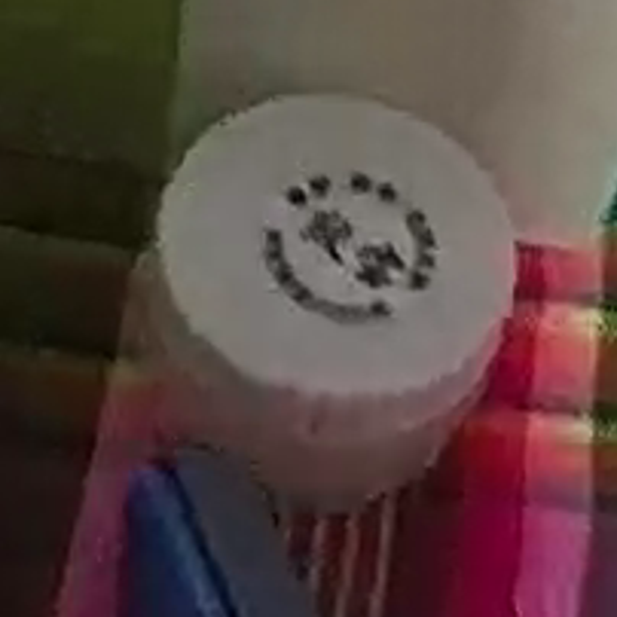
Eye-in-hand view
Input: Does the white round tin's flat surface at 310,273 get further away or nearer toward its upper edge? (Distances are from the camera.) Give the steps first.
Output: Normal (right, down, forward): [0.13, -0.49, -0.86]
Result: further away
